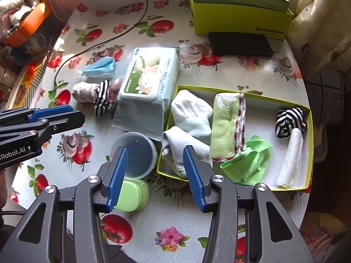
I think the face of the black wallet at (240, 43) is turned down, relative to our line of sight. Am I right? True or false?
False
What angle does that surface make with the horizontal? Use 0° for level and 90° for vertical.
1°
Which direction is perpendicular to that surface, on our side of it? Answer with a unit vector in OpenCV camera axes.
(-0.12, -0.23, -0.97)
